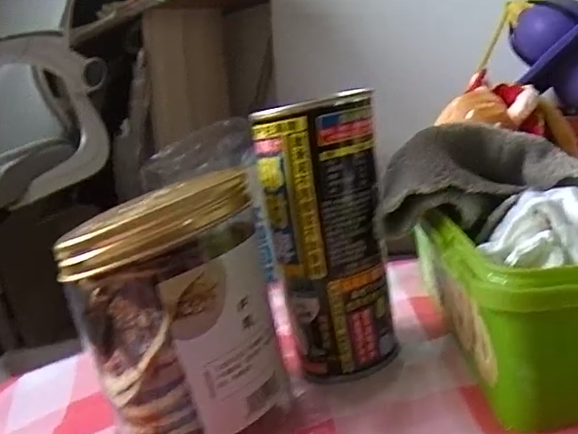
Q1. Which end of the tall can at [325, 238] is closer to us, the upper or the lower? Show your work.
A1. Ends: lower [354, 376]; upper [303, 100]
Axis, upper to lower (right, down, forward): [0.23, 0.95, 0.19]
Result: The upper end

